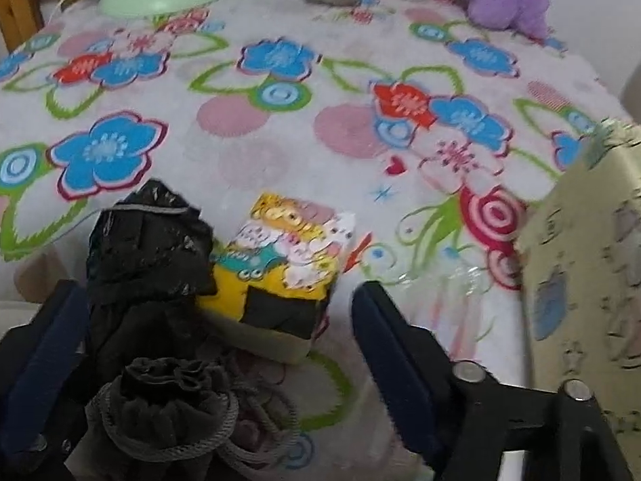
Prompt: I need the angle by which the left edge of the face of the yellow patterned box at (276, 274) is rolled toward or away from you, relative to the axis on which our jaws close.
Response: away from me by 2°

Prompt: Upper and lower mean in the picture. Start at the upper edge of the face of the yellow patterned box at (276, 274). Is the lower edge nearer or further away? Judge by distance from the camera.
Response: nearer

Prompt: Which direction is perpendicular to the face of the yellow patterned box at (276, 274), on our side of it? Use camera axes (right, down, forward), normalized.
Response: [0.15, -0.63, -0.76]

